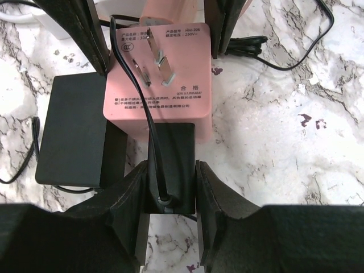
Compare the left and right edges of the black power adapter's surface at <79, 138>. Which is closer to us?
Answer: Right
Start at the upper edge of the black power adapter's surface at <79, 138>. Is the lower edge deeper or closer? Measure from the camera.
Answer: Closer
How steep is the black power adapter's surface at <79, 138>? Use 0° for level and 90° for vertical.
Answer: 1 deg
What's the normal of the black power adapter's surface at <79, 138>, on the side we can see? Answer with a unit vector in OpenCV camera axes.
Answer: x=-0.15, y=-0.24, z=-0.96
